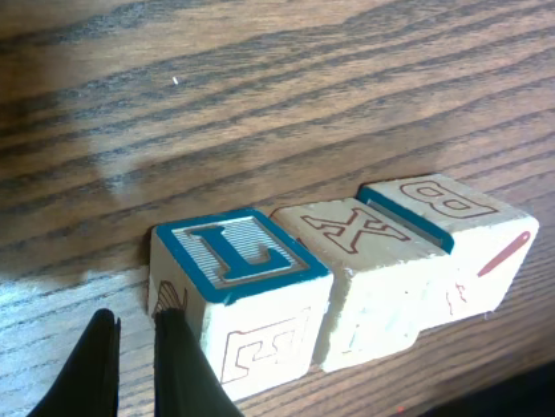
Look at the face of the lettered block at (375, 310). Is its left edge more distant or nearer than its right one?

Nearer.

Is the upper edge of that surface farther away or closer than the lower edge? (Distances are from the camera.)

Closer.

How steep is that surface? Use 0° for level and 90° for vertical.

2 deg.

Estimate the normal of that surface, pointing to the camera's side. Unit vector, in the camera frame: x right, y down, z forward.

x=0.57, y=0.44, z=-0.69

